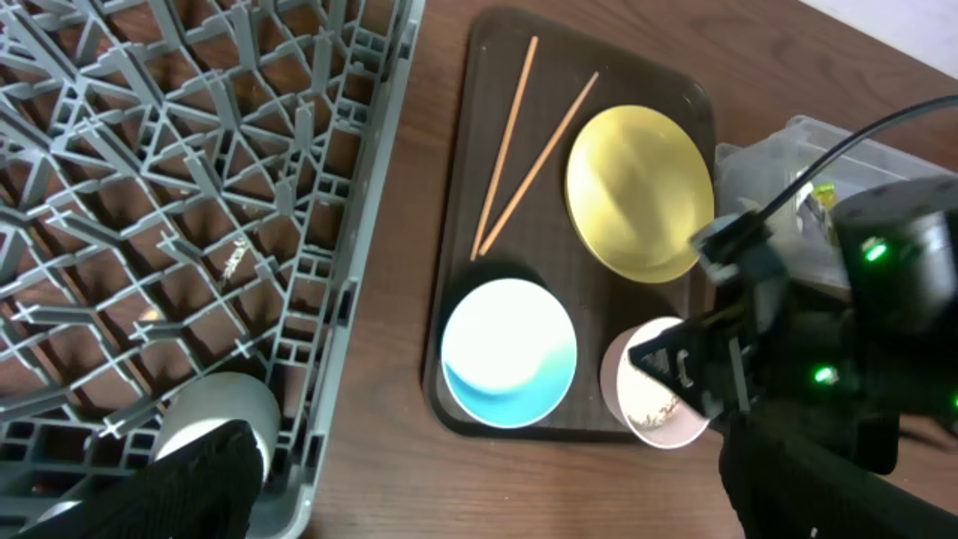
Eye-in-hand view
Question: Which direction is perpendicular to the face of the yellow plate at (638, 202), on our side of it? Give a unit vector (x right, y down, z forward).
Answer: x=0.33, y=-0.09, z=-0.94

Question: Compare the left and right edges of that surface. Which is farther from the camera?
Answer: The right edge.

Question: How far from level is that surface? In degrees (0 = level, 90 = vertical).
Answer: 2 degrees.

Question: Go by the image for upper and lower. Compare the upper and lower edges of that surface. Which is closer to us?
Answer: The lower edge.

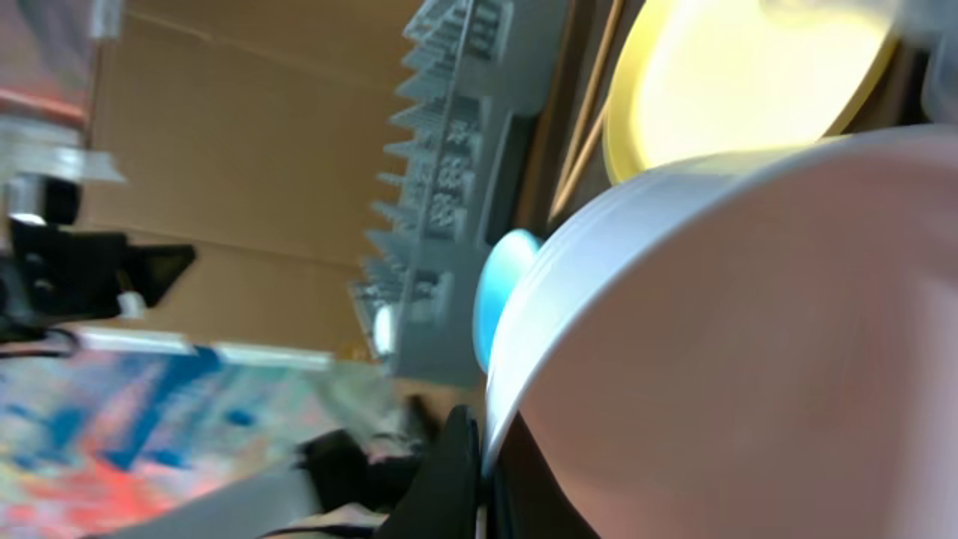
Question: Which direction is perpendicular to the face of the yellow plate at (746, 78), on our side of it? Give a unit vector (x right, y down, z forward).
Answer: x=-0.92, y=-0.17, z=-0.35

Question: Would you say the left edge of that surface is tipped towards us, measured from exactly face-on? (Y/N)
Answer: N

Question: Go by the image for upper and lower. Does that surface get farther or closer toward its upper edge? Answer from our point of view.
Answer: Farther.

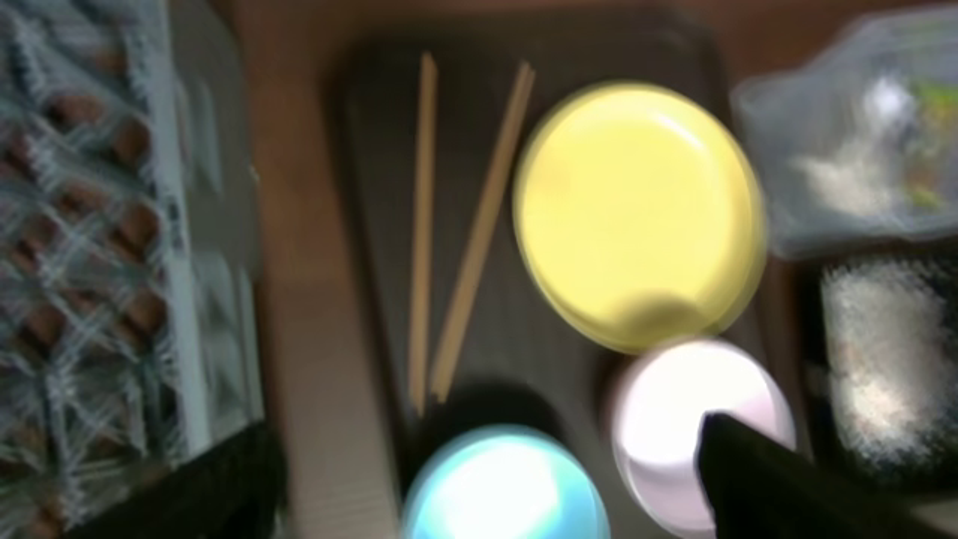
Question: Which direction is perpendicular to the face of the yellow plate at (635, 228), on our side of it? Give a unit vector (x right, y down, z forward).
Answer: x=0.16, y=-0.05, z=-0.99

